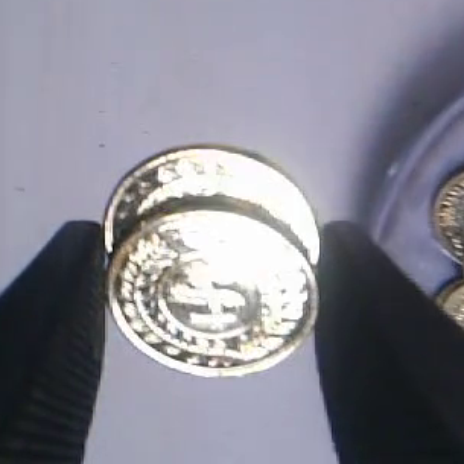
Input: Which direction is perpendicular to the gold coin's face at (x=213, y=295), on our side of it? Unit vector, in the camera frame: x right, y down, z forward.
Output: (-0.04, 0.55, -0.84)
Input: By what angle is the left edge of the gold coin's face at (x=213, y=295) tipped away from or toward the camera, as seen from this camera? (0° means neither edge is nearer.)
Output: 4° away.
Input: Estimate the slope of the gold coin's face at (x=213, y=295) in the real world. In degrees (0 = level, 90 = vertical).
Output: 23°.
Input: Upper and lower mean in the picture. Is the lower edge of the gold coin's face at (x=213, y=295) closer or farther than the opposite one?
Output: Farther.
